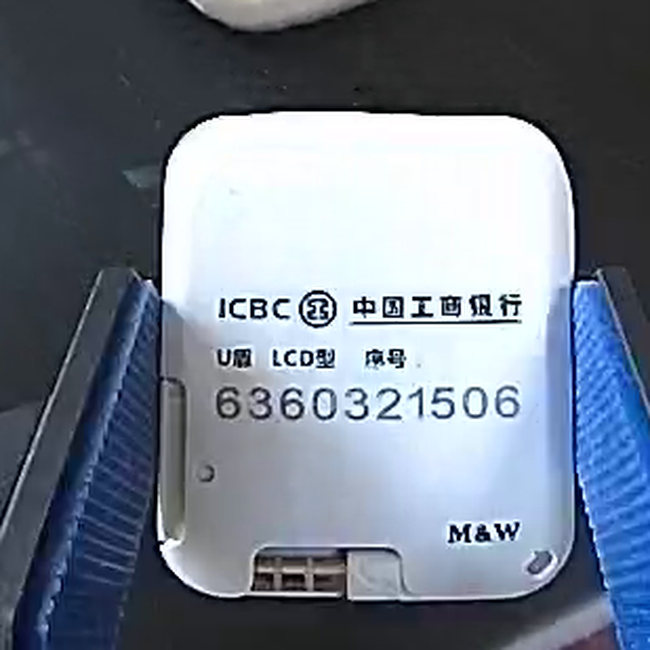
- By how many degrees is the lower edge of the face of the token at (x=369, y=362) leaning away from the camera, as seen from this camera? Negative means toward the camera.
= -2
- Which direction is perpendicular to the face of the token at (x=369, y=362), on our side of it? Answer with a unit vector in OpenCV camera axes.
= x=-0.02, y=-0.07, z=-1.00
